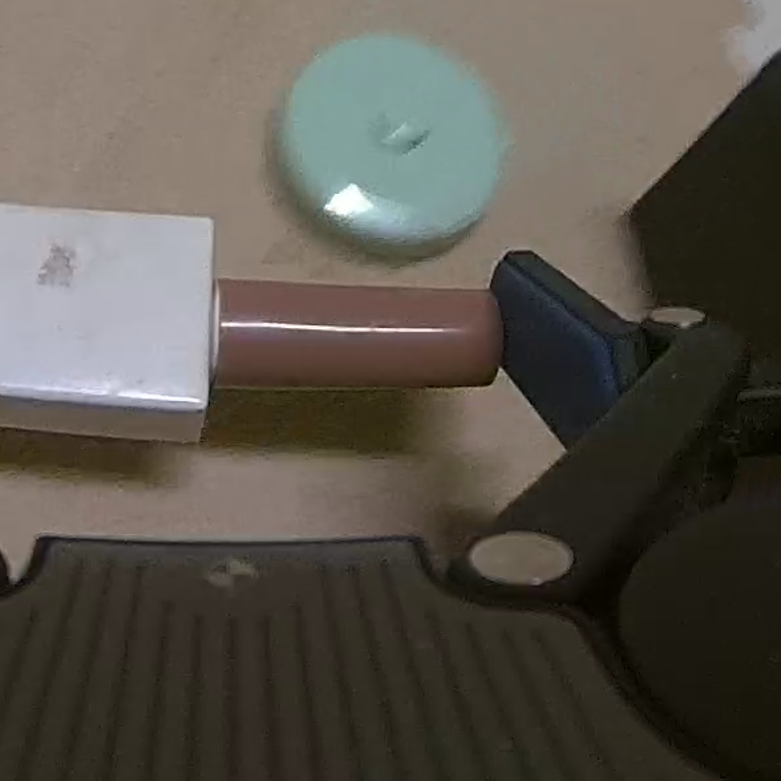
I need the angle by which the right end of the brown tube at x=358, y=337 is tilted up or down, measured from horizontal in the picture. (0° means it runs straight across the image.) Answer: Down by 2 degrees
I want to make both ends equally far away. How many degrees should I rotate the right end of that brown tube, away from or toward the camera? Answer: Turn it toward the camera by 10 degrees
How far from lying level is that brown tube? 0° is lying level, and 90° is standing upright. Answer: 4 degrees
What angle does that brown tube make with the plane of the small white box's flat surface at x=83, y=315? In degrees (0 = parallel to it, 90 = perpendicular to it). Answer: 2 degrees
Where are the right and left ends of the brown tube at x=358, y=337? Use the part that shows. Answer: x=501, y=340 and x=214, y=330
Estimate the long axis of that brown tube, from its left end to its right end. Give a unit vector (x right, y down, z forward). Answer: x=0.98, y=0.03, z=0.20
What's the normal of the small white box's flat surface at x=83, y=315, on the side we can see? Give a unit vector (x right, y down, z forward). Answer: x=0.23, y=-0.34, z=-0.91
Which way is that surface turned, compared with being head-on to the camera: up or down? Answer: Up
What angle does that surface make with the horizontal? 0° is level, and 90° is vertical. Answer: 6 degrees
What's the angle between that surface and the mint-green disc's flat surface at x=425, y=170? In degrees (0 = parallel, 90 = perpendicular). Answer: 6 degrees
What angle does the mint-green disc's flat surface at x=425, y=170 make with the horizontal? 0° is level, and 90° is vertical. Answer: 0 degrees
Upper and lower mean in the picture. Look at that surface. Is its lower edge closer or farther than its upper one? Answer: Closer
